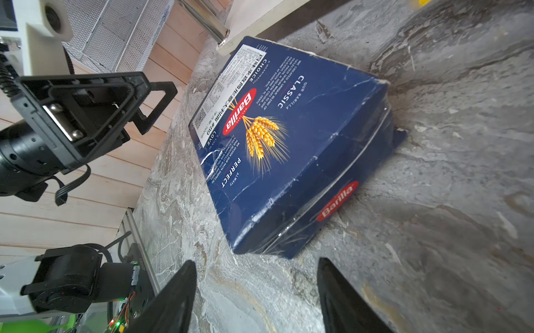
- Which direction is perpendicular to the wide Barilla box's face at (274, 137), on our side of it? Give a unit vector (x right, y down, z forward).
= (-0.61, -0.34, -0.71)
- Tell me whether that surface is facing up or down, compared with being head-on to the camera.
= up
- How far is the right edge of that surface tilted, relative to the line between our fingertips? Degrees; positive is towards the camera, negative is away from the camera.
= 42
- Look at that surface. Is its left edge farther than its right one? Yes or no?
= yes
